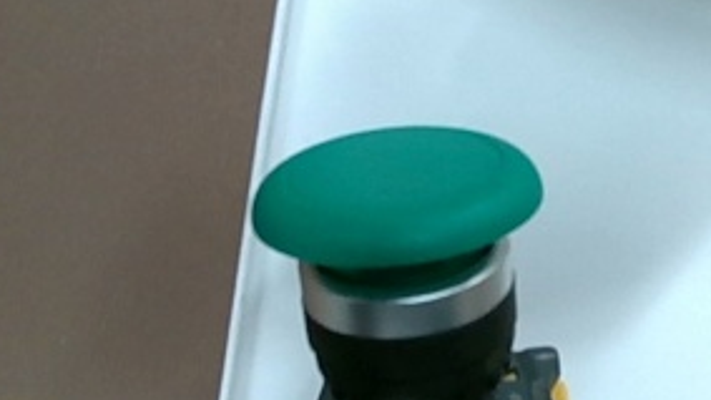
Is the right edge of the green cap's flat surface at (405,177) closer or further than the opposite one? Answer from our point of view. closer
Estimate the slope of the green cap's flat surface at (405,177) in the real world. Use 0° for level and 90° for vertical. 75 deg
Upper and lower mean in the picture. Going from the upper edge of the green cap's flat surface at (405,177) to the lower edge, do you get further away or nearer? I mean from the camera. nearer
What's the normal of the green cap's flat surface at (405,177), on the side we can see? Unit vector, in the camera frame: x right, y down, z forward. (-0.12, -0.85, -0.51)
